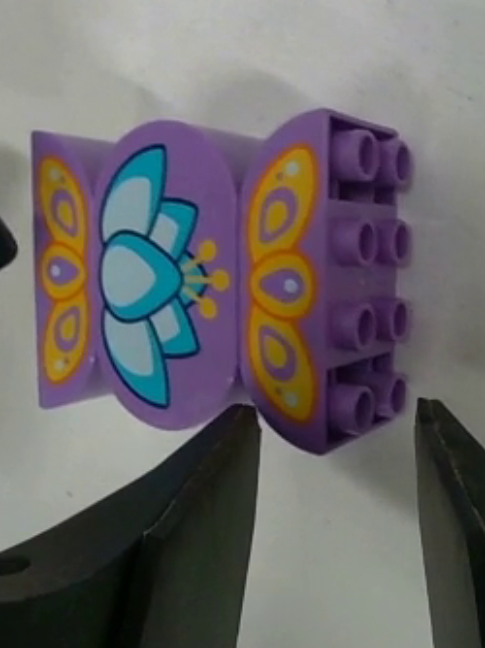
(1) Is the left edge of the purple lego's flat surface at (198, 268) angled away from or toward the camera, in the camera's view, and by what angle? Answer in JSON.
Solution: {"direction": "away", "degrees": 40}
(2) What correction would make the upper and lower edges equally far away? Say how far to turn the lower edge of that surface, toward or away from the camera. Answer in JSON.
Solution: {"turn": "toward", "degrees": 1}
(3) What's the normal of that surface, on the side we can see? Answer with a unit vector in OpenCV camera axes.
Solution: [-0.60, 0.07, -0.79]
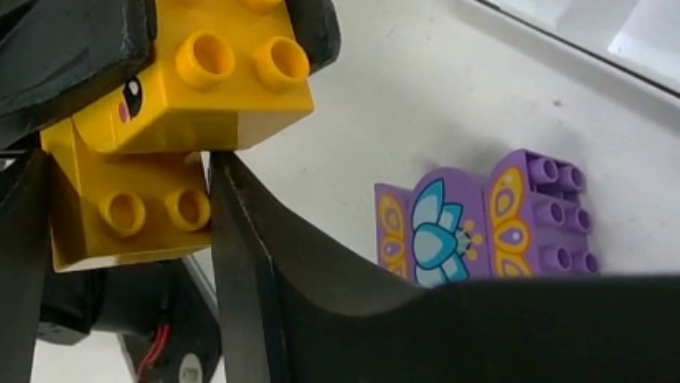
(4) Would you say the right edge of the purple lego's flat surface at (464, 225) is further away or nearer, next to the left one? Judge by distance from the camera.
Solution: Nearer
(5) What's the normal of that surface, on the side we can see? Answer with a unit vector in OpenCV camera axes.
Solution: [-0.75, -0.16, -0.65]
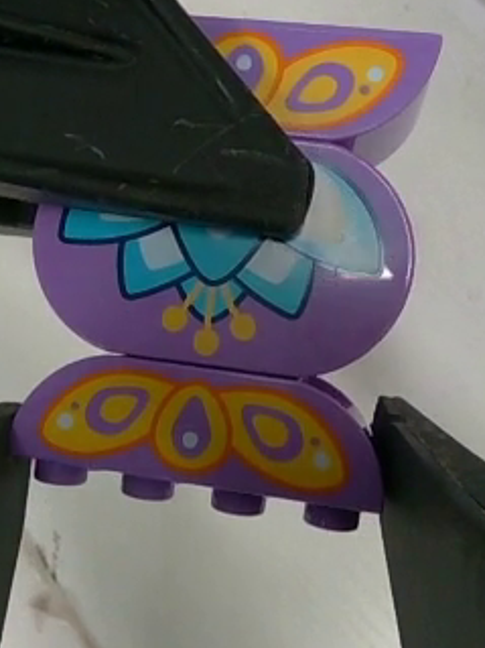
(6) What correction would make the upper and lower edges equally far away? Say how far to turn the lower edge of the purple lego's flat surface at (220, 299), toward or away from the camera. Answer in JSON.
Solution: {"turn": "toward", "degrees": 3}
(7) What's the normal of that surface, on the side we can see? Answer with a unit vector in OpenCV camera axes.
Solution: [-0.11, 0.08, -0.99]
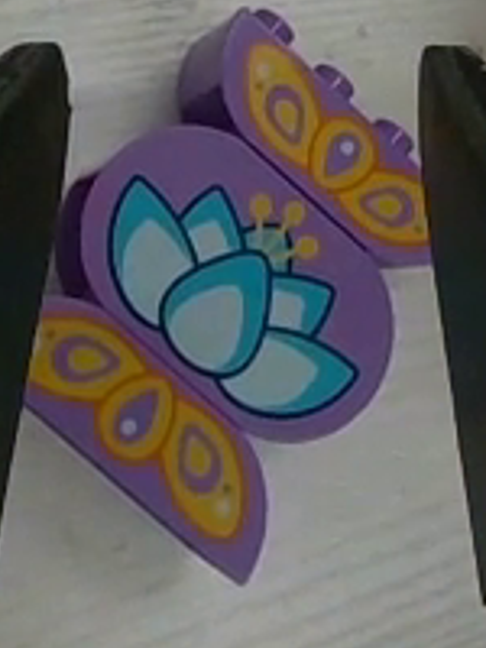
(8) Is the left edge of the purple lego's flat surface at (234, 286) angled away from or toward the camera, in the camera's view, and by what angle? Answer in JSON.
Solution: {"direction": "toward", "degrees": 17}
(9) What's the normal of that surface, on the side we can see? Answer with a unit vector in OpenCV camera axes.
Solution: [0.30, -0.01, -0.95]
